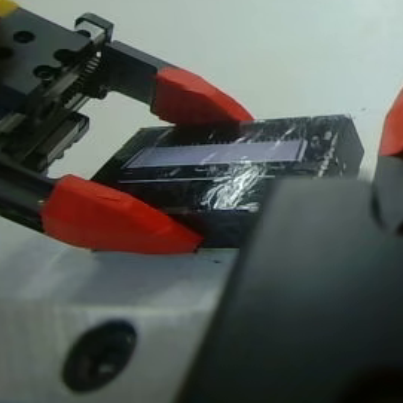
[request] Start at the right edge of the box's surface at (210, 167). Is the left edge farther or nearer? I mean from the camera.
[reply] Farther
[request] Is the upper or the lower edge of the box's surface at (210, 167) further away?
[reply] Upper
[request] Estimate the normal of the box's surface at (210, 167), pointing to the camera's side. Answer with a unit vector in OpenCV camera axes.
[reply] (-0.46, -0.62, -0.64)
